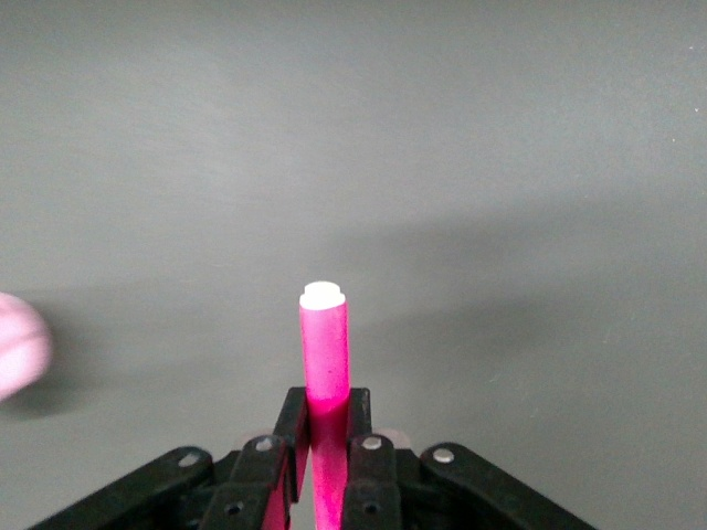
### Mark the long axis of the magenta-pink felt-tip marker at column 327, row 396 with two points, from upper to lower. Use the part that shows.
column 323, row 281 and column 333, row 529

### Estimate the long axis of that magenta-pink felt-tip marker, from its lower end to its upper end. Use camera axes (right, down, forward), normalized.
x=-0.02, y=-0.97, z=-0.23

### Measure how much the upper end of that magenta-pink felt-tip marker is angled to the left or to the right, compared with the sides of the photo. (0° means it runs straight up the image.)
2 degrees left.

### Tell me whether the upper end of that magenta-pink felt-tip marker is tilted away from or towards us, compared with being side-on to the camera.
Towards.

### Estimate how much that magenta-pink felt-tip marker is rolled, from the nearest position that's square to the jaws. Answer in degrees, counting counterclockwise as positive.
0

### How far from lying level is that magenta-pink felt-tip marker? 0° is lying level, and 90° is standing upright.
2 degrees.

